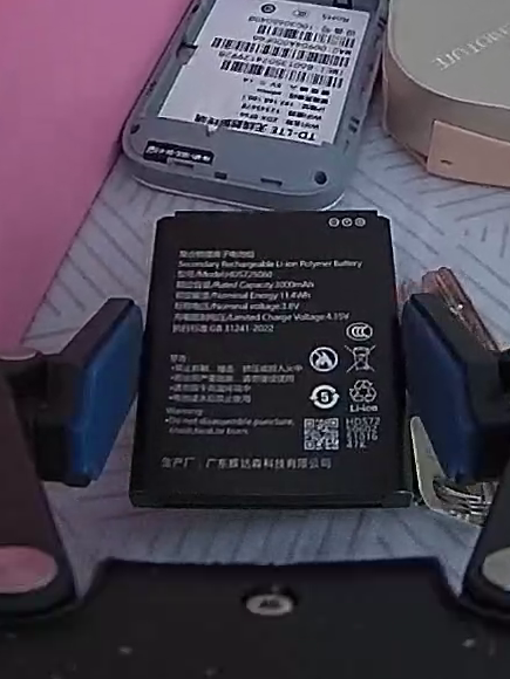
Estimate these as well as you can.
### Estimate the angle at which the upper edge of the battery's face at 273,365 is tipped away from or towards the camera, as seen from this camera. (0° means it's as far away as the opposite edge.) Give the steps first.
Normal (right, down, forward): (-0.05, -0.44, -0.90)
Result: 24 degrees away

